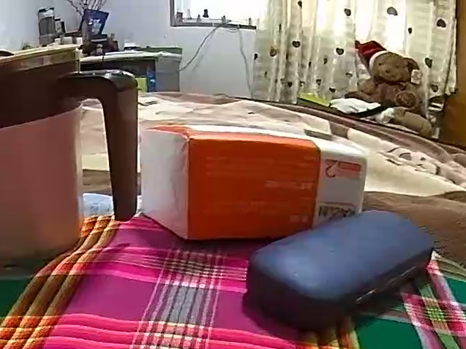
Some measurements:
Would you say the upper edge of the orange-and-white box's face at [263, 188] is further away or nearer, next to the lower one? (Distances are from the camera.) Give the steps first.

Normal (right, down, forward): (0.44, 0.14, -0.88)
Result: Nearer

